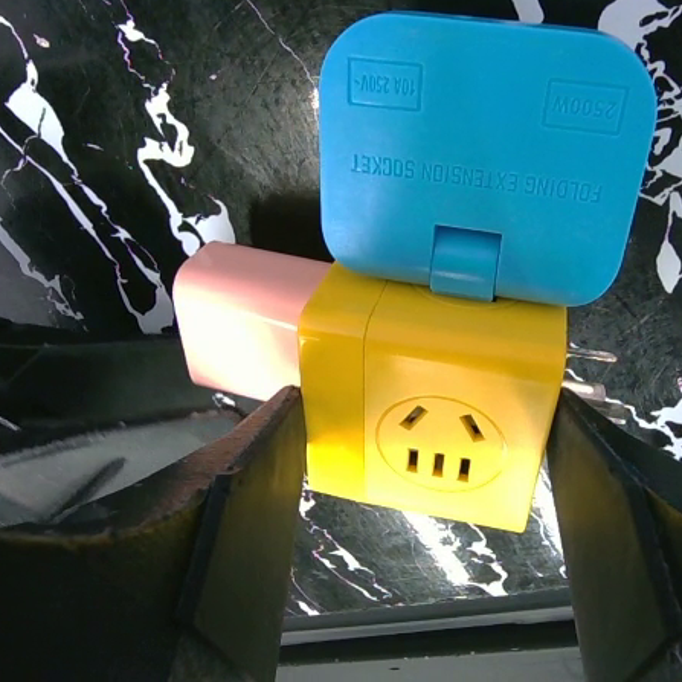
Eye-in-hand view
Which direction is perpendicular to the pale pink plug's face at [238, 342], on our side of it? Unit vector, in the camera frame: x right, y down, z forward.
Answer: x=-0.36, y=0.52, z=-0.77
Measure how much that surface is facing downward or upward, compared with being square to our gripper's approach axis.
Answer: 19° up.
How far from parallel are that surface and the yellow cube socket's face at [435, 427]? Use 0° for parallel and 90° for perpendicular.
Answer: 4°.
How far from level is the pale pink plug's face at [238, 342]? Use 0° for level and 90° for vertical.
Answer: 5°.
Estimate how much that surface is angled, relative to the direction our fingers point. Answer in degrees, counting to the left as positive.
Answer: 14
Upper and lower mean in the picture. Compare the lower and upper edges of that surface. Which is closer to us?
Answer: Upper.
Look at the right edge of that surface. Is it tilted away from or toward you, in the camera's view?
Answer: Toward.
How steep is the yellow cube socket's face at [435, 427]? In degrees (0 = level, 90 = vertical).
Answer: 1°.
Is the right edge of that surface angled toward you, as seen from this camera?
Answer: Yes.
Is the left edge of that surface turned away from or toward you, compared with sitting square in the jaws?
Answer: Away.
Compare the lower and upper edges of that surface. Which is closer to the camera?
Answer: Upper.
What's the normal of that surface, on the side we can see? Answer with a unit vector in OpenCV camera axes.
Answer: x=-0.30, y=0.56, z=-0.77
